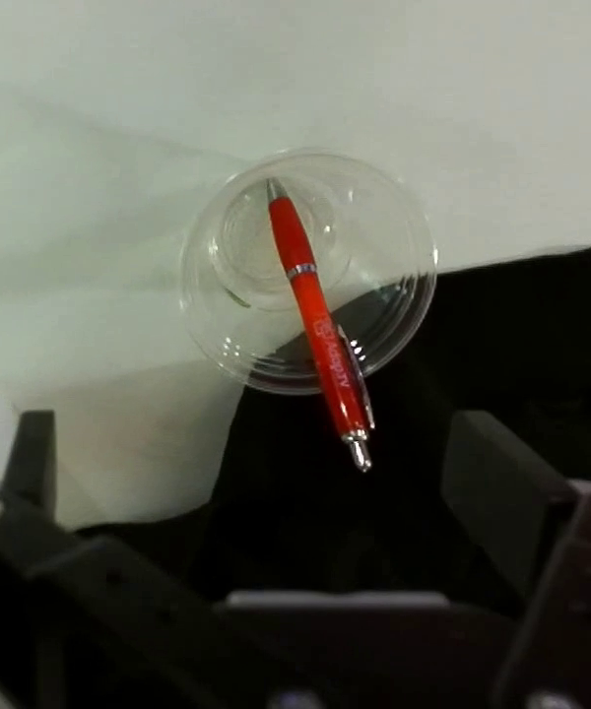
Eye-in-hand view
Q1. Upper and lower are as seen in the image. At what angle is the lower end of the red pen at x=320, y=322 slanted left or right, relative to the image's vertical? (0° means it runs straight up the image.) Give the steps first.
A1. Ends: lower x=372, y=469; upper x=269, y=178
Result: right by 20°

